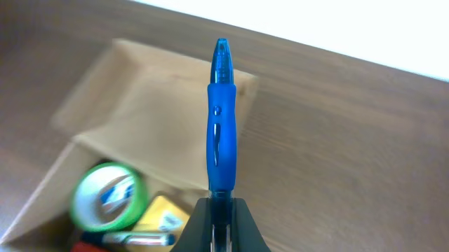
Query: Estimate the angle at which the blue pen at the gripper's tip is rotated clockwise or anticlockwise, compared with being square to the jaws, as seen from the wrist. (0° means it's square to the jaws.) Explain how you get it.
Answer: Ends: upper (222, 38); lower (221, 250)
Axis, lower to upper (right, down, forward): [0.01, -1.00, 0.02]
Fingers: [0.00, -0.42, 0.91]
Result: 0 degrees
